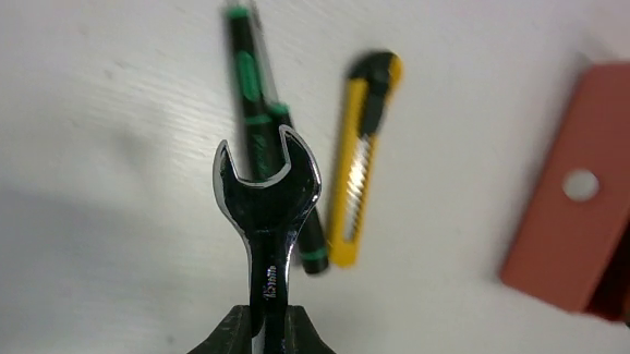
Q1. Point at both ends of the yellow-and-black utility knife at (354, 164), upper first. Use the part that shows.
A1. (374, 49) and (337, 266)

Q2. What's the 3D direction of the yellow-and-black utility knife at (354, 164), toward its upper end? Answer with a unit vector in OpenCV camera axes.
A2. (0.13, -0.98, -0.14)

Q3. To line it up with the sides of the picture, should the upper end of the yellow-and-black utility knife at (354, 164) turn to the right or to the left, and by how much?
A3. Turn it left by 10°

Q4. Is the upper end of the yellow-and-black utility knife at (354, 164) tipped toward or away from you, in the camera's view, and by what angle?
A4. Toward by 6°

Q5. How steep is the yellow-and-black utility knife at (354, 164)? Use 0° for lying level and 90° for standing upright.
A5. 3°

